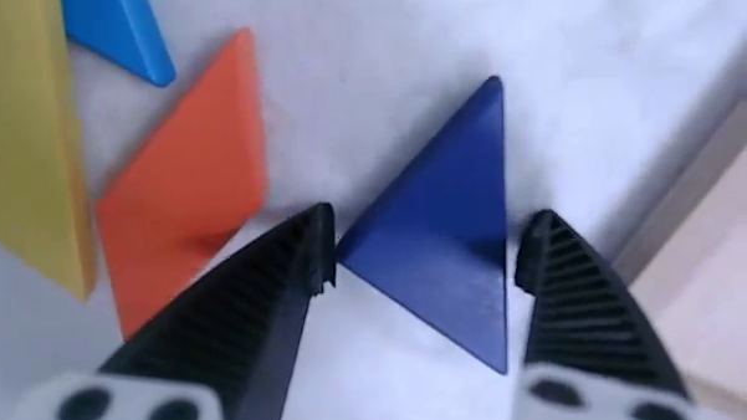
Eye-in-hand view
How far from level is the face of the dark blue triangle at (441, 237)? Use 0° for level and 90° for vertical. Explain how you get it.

Normal (right, down, forward): x=-0.03, y=0.48, z=-0.88
Up: x=-0.02, y=0.48, z=-0.88
Result: 0°

